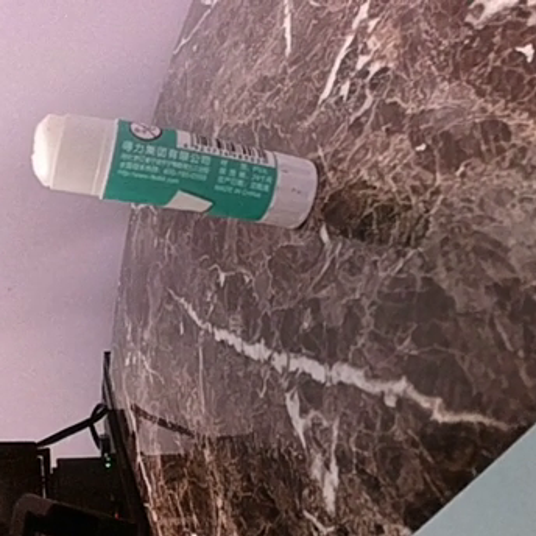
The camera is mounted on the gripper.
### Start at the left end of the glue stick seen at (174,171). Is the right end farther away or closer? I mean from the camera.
farther away

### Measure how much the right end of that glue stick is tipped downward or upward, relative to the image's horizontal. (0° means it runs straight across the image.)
11° down

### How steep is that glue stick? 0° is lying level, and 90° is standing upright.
89°

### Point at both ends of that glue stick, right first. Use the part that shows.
(313,202) and (32,146)

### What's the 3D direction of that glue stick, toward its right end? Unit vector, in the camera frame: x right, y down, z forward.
(0.92, 0.15, 0.37)

